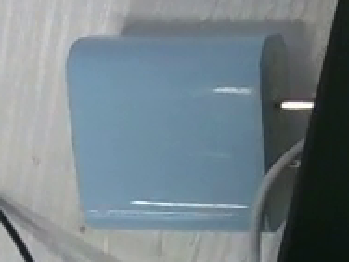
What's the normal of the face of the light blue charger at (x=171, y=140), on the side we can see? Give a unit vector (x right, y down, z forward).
[-0.31, 0.14, -0.94]
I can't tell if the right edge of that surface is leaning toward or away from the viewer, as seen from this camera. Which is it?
Toward the viewer
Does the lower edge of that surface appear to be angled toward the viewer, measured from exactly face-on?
No
